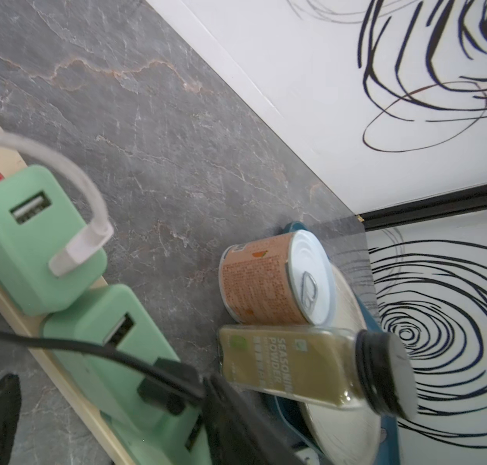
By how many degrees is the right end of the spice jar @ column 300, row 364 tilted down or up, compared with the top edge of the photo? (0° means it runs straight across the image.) 8 degrees down
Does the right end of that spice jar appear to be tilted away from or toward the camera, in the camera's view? Toward the camera
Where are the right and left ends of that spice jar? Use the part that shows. column 415, row 380 and column 218, row 353
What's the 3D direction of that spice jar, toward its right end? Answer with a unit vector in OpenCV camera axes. (0.87, -0.23, -0.44)
